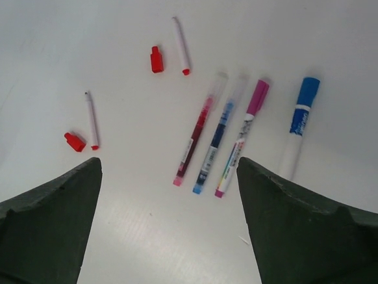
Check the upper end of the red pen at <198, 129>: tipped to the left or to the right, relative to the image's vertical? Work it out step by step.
Ends: upper <222, 72>; lower <175, 184>
Result: To the right
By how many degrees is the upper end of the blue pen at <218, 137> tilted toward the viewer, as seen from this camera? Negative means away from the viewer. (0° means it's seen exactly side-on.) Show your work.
Ends: upper <241, 79>; lower <195, 193>
Axis, lower to upper (right, down, forward): x=0.38, y=-0.92, z=0.03
Result: -6
